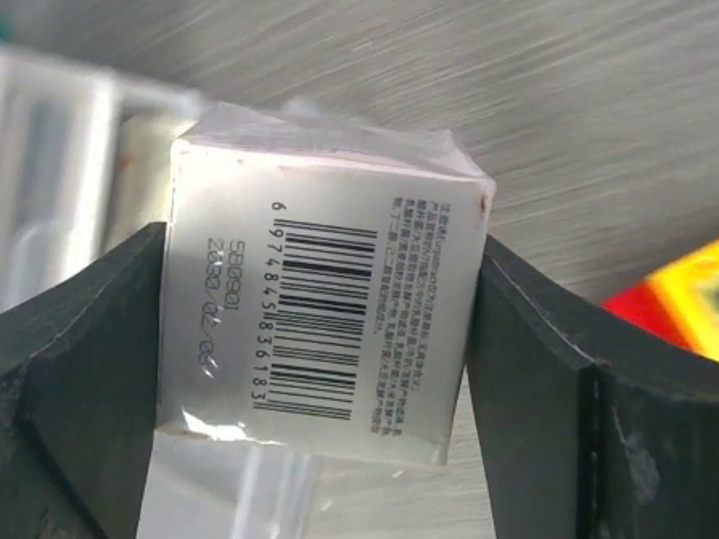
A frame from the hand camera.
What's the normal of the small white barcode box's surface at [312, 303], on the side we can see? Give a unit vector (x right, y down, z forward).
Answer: [-0.01, 0.34, -0.94]
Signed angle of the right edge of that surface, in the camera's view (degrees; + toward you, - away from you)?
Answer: 4
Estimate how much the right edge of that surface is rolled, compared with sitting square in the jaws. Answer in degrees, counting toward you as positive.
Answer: 3
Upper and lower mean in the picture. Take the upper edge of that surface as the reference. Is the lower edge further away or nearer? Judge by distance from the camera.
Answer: Further away.
